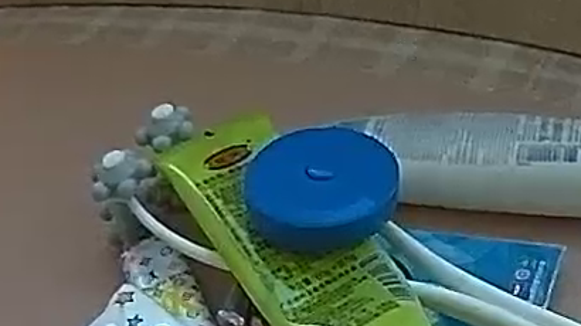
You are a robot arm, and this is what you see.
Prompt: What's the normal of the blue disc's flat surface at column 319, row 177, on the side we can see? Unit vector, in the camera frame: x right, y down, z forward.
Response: (-0.05, -0.77, -0.64)

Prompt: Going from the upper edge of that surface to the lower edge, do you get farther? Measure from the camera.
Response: No

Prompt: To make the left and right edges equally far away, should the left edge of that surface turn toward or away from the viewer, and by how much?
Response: Turn it 3° toward the viewer

